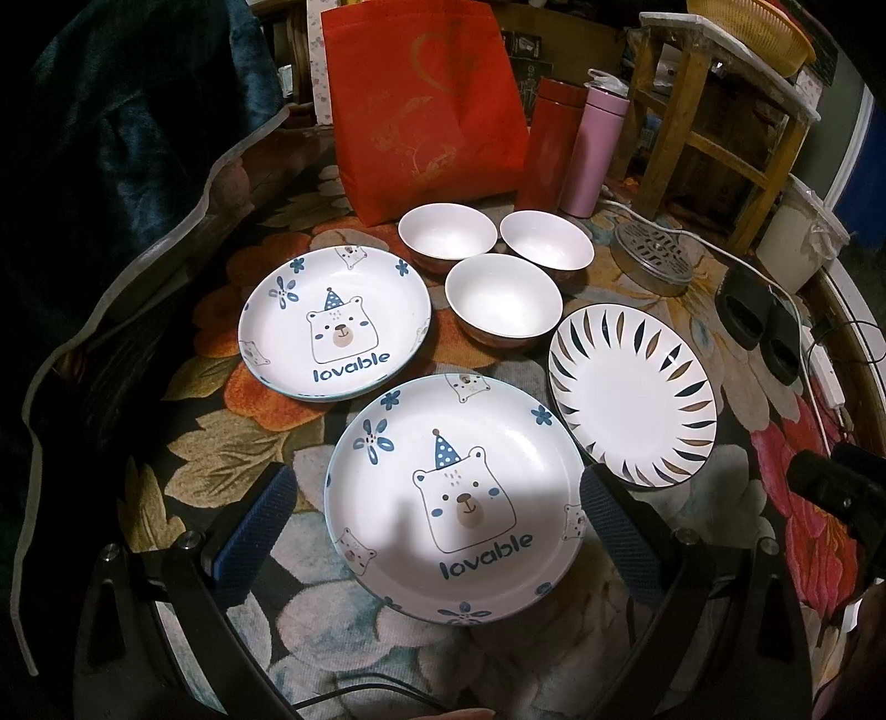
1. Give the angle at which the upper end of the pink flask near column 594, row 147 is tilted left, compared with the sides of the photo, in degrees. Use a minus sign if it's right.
-17
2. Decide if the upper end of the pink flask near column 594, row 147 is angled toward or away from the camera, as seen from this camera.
toward
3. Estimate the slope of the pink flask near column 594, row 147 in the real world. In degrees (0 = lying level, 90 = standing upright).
89°
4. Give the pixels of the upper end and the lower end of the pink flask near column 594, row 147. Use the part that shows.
column 613, row 80 and column 571, row 216
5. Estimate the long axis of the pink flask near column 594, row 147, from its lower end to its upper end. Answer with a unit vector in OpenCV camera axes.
x=0.07, y=-0.58, z=-0.81
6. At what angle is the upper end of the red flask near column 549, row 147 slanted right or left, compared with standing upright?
left by 1°
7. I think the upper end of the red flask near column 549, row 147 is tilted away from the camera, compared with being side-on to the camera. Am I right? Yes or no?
no
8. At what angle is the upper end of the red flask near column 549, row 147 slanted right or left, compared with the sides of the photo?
right by 13°
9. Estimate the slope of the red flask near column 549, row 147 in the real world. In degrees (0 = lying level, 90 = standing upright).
88°
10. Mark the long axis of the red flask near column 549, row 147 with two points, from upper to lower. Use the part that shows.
column 564, row 81 and column 533, row 215
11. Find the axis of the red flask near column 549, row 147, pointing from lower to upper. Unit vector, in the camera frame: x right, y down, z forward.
x=0.04, y=-0.54, z=-0.84
